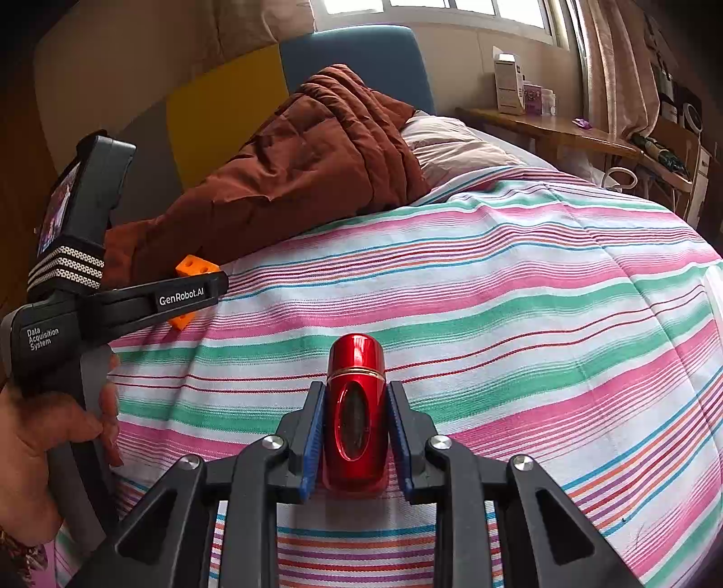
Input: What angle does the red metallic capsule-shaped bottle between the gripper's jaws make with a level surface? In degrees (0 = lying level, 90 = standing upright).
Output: 10°
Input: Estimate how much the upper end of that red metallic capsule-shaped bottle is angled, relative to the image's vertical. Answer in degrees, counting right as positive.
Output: 1
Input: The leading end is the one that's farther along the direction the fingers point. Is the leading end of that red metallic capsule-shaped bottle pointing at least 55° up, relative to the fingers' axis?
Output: No
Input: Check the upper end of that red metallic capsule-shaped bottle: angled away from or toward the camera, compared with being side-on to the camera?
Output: Away from the camera
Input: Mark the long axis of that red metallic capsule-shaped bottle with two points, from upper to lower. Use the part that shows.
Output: column 357, row 333 and column 354, row 494
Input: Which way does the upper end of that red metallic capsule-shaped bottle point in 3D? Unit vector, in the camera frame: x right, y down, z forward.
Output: (0.01, -0.81, 0.59)
